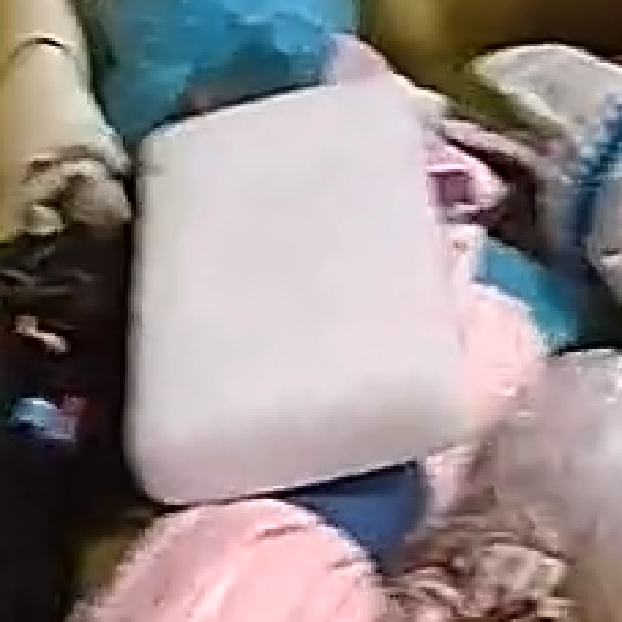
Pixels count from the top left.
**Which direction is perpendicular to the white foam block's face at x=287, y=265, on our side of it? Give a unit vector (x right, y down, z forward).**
[-0.10, -0.74, -0.67]

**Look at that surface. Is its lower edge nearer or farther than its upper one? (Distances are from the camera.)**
Nearer

